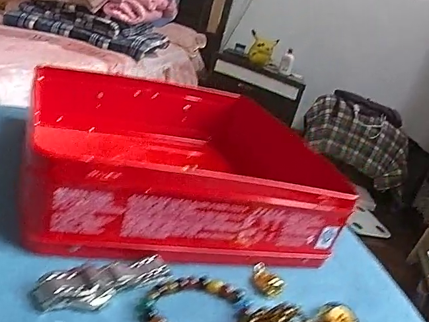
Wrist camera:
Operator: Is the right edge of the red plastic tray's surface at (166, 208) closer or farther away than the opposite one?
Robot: farther away
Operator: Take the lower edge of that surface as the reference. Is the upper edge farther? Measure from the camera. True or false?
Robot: false
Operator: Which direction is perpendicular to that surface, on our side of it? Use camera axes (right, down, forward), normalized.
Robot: [0.36, 0.43, -0.83]
